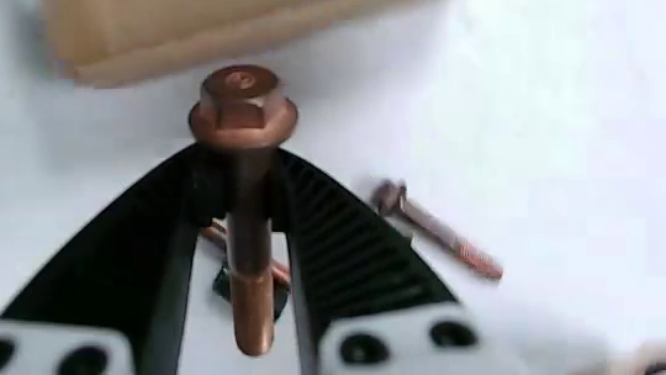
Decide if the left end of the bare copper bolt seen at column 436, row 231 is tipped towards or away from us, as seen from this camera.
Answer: Towards.
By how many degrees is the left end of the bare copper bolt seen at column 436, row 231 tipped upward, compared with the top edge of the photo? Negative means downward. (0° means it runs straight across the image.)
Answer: 36
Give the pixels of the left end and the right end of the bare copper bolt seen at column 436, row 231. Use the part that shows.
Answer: column 377, row 188 and column 500, row 278
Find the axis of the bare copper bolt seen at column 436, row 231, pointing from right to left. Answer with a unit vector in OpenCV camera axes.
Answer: x=-0.80, y=-0.57, z=-0.20
